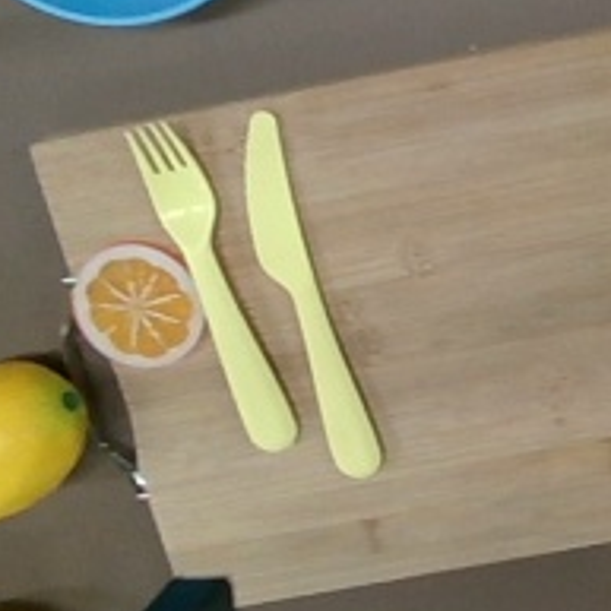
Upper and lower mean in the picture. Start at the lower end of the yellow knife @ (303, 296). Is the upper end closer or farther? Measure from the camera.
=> Closer.
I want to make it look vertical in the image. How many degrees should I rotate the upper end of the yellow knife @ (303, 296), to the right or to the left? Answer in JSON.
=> {"turn": "right", "degrees": 19}
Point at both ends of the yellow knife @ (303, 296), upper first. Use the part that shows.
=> (241, 117) and (366, 477)
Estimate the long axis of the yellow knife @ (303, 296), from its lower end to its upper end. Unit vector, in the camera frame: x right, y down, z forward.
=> [-0.32, -0.91, -0.28]
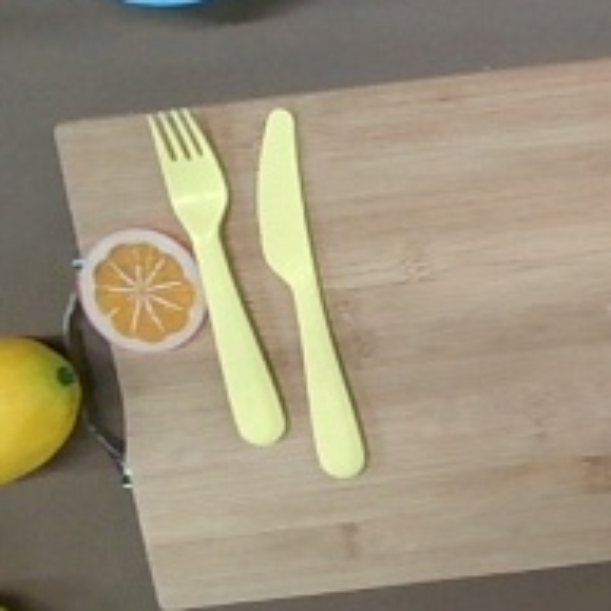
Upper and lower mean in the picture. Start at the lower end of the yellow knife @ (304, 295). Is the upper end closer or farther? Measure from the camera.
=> Closer.
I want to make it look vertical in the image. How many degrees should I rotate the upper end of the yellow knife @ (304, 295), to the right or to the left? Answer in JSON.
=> {"turn": "right", "degrees": 13}
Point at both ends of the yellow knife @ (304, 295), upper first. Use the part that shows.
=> (261, 111) and (347, 477)
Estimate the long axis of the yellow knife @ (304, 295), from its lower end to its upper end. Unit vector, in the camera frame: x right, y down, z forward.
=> [-0.22, -0.96, -0.16]
